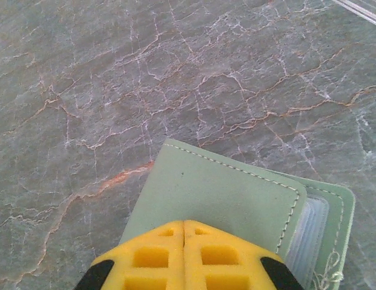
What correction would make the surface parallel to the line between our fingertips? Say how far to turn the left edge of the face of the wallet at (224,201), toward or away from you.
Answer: Turn it toward me by 21°
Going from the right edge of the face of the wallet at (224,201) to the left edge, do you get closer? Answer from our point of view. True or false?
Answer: False
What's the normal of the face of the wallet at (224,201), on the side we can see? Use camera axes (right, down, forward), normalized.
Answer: (-0.34, -0.20, -0.92)
